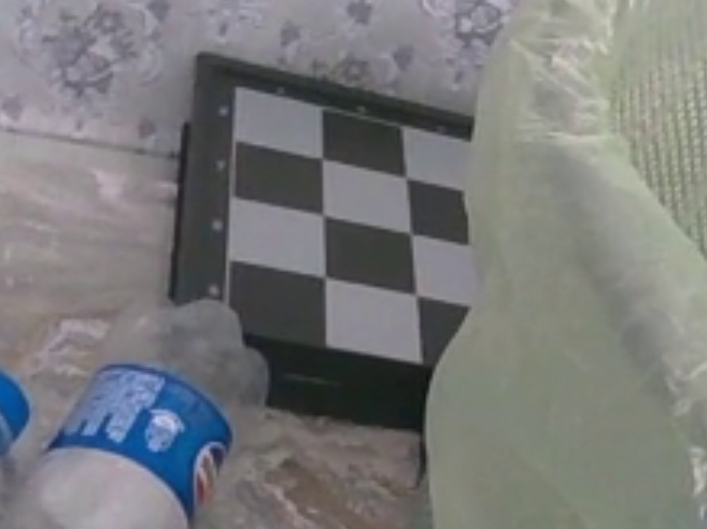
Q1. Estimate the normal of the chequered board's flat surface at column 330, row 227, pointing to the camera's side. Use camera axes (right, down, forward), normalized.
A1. x=0.27, y=-0.73, z=-0.63

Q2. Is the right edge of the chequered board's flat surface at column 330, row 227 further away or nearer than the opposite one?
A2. further away

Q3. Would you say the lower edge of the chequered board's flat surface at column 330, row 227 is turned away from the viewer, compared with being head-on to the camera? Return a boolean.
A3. false

